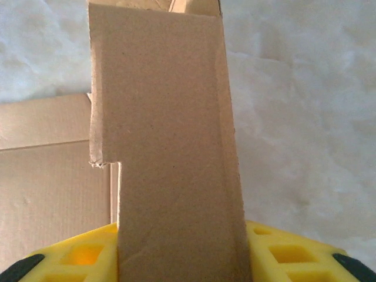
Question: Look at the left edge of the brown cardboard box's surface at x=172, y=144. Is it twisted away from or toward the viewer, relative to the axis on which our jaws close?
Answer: toward

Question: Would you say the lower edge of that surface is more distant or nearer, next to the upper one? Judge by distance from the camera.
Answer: nearer

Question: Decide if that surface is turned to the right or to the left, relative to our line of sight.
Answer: right

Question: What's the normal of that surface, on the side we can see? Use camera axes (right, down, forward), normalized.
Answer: [0.21, -0.19, -0.96]

